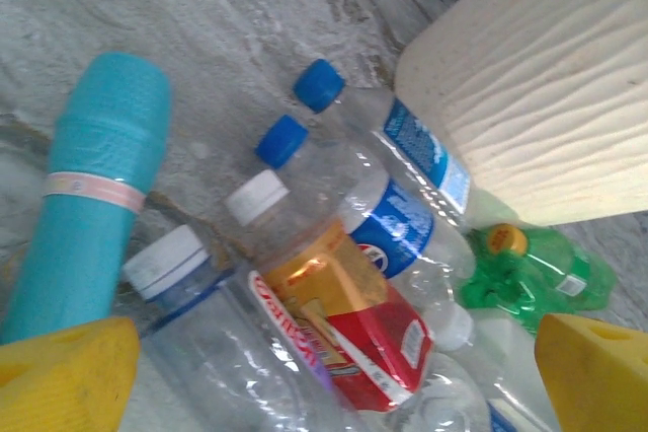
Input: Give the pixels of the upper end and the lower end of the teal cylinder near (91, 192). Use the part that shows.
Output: (131, 54) and (48, 344)
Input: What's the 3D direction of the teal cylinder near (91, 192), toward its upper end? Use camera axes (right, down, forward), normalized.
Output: (0.11, -0.97, 0.21)
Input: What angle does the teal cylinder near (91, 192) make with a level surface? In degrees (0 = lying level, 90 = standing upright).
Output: 8 degrees.
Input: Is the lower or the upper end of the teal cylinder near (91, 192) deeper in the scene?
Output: The upper end.
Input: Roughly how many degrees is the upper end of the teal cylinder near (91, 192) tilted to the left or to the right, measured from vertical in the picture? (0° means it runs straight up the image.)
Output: 16 degrees to the right.
